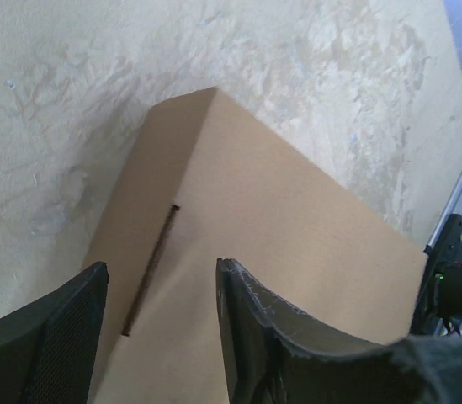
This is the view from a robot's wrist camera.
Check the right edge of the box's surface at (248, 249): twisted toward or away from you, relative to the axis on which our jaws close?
Away.

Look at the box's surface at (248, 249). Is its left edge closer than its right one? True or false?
True.

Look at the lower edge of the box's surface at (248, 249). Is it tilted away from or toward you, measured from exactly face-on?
Away.

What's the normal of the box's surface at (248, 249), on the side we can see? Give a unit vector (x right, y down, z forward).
[0.66, 0.07, -0.75]

